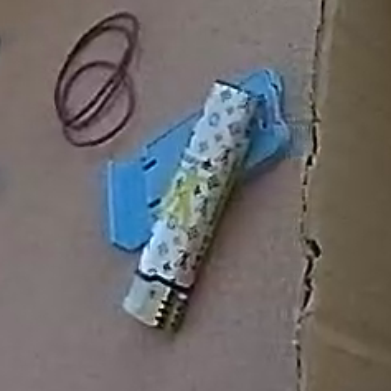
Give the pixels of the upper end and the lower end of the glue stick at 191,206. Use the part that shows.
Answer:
238,87 and 148,326
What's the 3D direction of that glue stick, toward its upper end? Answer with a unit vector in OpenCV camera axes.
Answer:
x=0.37, y=-0.93, z=-0.03
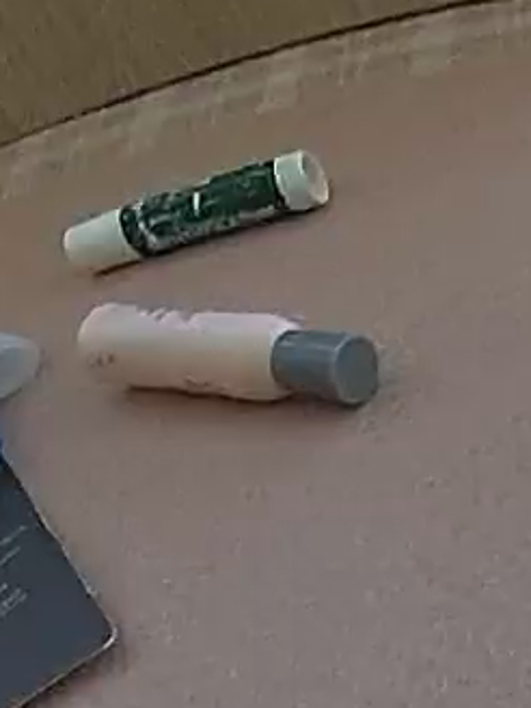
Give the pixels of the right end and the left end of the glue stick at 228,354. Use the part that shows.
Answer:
378,374 and 78,342
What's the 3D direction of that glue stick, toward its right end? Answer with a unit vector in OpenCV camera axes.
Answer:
x=0.79, y=0.08, z=-0.60
